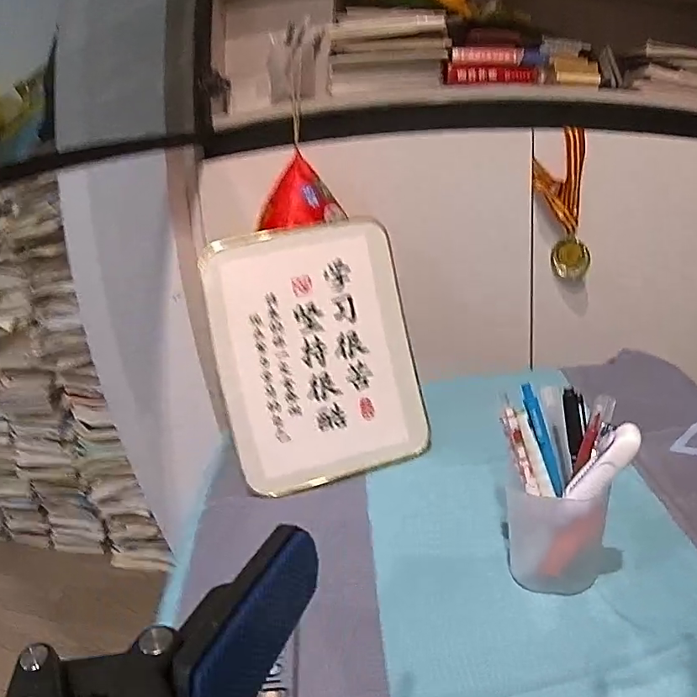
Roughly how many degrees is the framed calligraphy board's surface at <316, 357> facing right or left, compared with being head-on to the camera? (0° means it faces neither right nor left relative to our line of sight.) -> Right by 4°
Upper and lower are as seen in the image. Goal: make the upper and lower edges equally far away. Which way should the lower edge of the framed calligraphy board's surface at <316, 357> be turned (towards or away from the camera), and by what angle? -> Turn it away from the camera by 4°
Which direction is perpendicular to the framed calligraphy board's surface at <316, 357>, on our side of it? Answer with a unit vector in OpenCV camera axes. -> [0.13, -0.08, -0.99]
